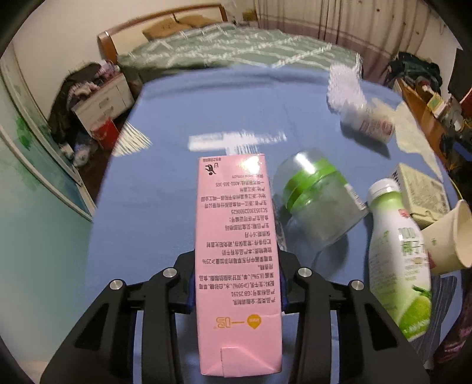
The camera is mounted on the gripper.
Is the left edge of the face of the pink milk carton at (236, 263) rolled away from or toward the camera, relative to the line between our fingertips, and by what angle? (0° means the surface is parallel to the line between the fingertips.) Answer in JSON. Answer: {"direction": "away", "degrees": 4}
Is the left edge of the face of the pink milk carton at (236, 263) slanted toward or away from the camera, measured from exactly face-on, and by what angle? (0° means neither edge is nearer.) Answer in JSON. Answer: {"direction": "away", "degrees": 3}
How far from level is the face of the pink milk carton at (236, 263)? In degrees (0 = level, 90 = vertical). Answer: 3°
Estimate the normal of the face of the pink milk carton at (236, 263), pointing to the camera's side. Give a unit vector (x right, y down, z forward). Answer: x=-0.05, y=-0.47, z=-0.88
